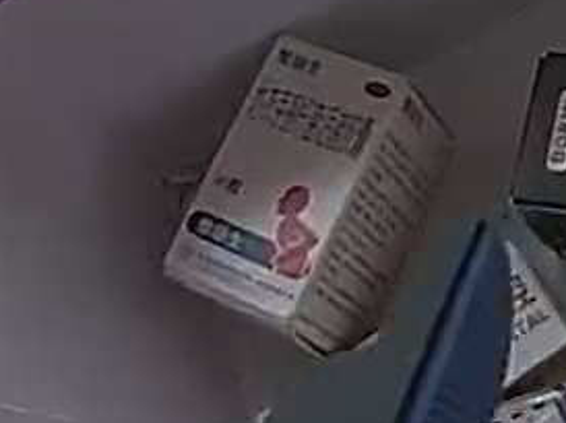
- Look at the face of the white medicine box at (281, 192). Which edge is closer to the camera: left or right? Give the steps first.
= Normal (right, down, forward): [-0.43, -0.35, -0.83]
Result: the right edge
